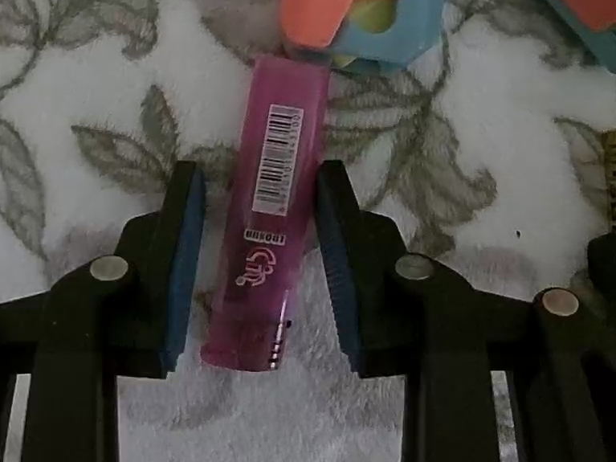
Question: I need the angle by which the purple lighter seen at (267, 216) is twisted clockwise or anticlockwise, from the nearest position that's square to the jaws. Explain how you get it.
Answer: Ends: upper (296, 60); lower (235, 369)
Axis, lower to upper (right, down, forward): (0.18, -0.97, -0.15)
Fingers: (-0.11, -0.59, 0.80)
Result: clockwise by 12°

